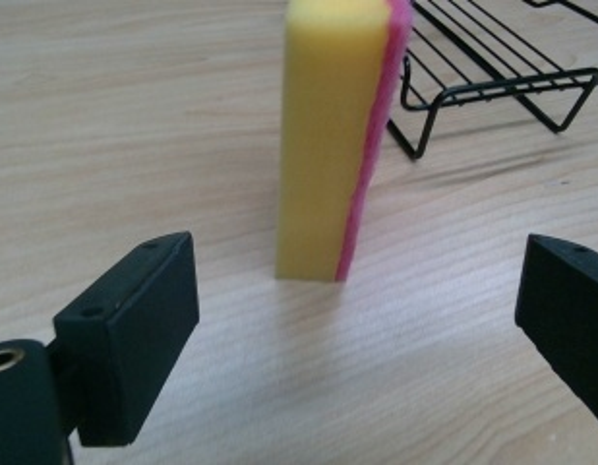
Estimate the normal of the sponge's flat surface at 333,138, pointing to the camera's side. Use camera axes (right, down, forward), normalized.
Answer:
x=-0.08, y=0.77, z=-0.63
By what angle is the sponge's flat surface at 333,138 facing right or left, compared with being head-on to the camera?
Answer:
Left by 2°
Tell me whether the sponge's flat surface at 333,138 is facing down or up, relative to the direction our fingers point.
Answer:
Down
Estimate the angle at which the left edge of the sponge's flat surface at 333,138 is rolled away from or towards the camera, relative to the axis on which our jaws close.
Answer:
Away from the camera by 3°
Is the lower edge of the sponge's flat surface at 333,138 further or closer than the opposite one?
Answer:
Further
